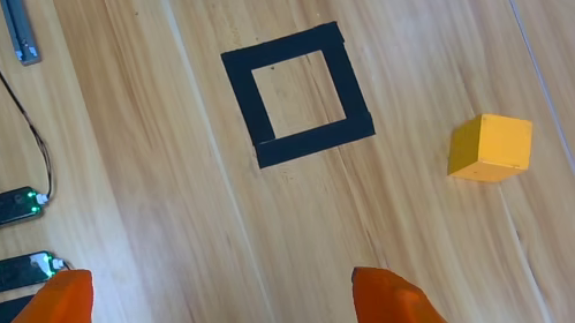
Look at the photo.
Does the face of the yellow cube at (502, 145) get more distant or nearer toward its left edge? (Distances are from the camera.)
nearer
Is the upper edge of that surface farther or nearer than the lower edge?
farther
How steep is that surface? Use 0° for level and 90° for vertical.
2 degrees
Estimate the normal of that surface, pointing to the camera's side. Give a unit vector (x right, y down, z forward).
x=0.19, y=-0.27, z=-0.94
